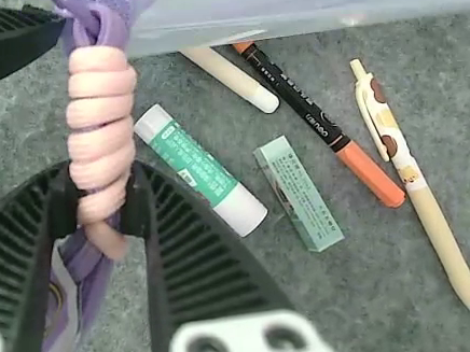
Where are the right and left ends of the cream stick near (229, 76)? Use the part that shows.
(276, 109) and (184, 43)

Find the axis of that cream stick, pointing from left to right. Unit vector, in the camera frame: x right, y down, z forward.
(0.79, 0.60, 0.06)

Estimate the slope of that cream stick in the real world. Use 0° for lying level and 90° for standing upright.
2°

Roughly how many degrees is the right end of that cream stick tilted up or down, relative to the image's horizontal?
down by 35°

